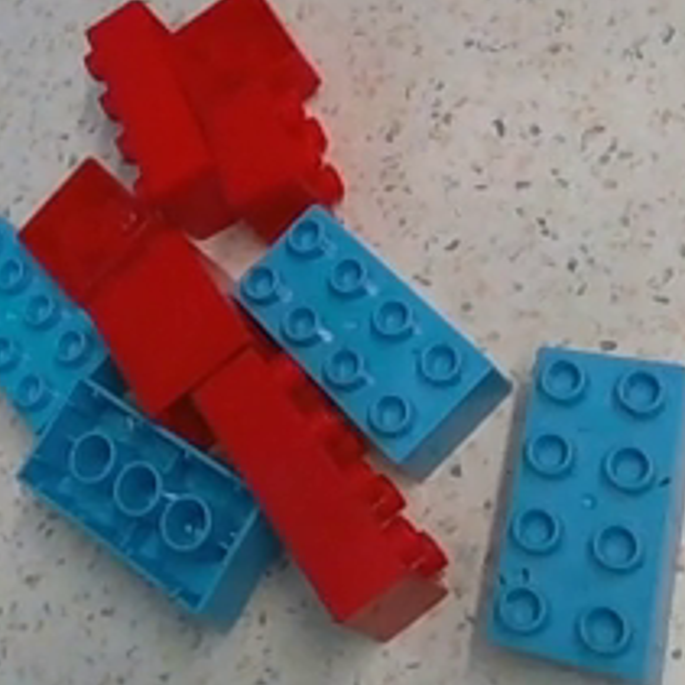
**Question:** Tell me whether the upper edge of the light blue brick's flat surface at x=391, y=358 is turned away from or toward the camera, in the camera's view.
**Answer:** away from the camera

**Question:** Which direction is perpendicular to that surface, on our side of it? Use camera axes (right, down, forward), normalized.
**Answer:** [-0.33, -0.29, -0.90]

